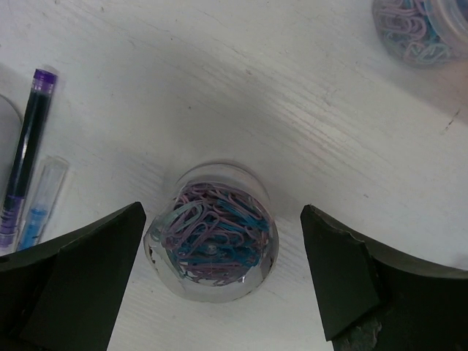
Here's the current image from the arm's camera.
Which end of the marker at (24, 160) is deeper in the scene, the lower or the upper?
lower

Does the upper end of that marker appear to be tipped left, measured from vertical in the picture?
no

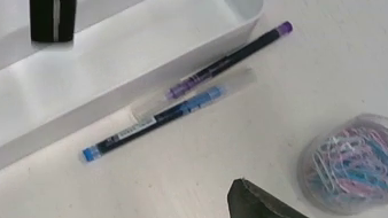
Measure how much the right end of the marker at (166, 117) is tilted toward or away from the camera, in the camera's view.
away by 13°

